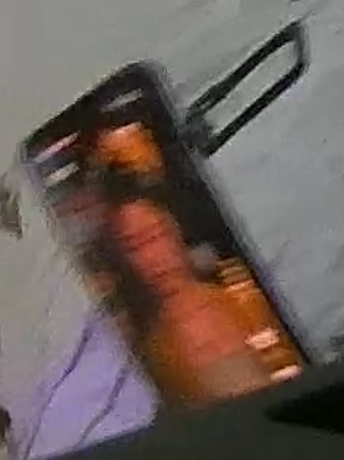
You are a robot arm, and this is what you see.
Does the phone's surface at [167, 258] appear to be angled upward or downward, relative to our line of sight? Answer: Down
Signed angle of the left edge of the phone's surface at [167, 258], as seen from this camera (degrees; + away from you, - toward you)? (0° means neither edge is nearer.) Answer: 32
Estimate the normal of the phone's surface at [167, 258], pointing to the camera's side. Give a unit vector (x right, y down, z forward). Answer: (-0.51, 0.21, -0.84)
